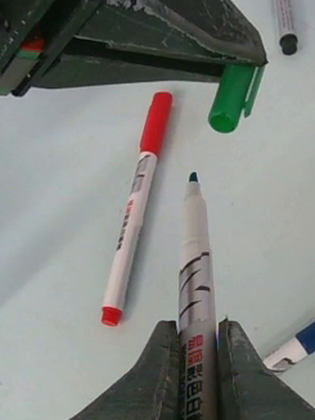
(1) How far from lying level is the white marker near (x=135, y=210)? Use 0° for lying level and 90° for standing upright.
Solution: 1°.
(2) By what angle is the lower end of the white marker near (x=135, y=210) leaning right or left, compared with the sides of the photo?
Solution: Left by 14°.
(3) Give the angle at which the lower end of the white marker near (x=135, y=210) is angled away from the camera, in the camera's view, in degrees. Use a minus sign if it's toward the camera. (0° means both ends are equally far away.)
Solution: -28
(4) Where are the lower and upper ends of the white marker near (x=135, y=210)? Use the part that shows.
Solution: (x=107, y=325) and (x=164, y=91)
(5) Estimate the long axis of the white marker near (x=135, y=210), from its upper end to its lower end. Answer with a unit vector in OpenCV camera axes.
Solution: x=-0.20, y=0.87, z=-0.46
